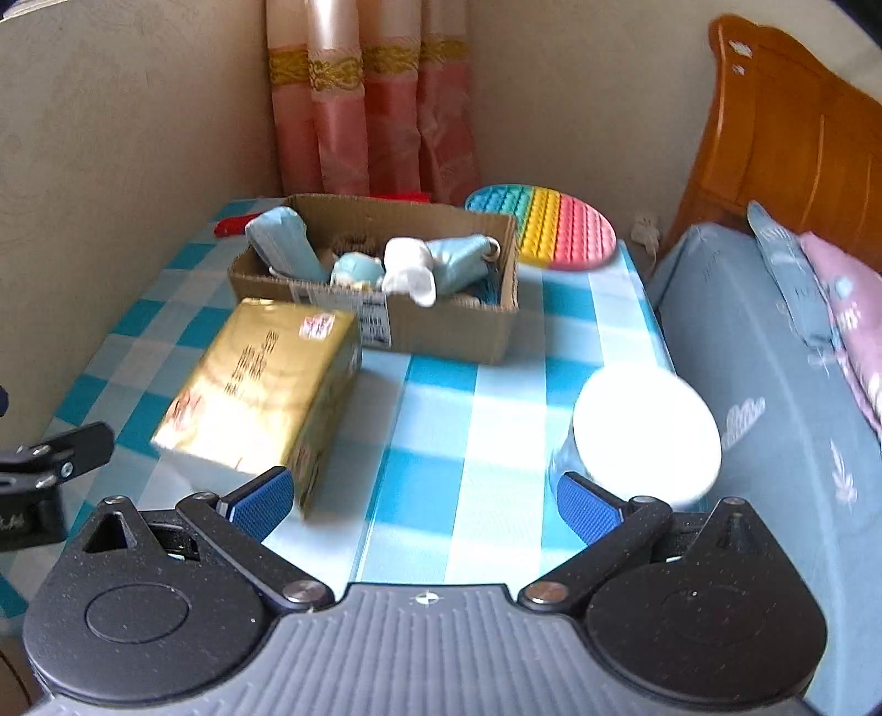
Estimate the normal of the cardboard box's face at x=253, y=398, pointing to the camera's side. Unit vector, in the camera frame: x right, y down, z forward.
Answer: (0.07, -0.67, -0.74)
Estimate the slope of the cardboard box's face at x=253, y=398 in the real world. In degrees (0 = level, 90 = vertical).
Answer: 1°
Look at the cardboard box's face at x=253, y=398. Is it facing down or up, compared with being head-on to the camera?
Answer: up
